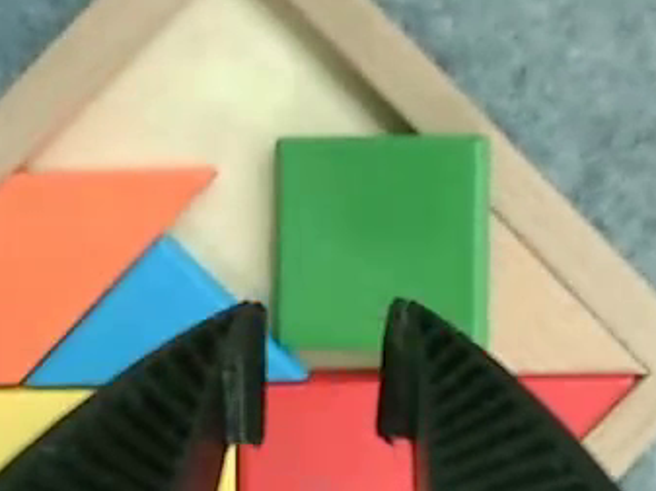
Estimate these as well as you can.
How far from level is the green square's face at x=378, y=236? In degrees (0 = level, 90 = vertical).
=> 12 degrees
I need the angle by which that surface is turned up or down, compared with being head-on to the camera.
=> 6 degrees down
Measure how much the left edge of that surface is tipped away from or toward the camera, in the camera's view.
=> 6 degrees away
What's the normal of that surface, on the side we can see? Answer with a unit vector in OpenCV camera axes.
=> [-0.16, 0.11, -0.98]
